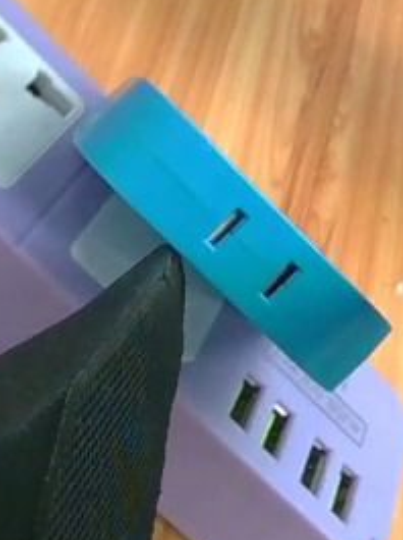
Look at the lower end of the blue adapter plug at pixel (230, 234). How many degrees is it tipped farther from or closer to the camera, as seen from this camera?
12° farther.
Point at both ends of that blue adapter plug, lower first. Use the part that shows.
(358, 367) and (103, 101)
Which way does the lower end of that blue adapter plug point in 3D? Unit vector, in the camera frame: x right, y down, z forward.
x=0.69, y=0.70, z=0.20
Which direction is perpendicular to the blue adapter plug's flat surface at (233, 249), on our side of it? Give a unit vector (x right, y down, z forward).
x=0.11, y=0.19, z=-0.98
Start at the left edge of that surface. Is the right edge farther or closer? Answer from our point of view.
Farther.
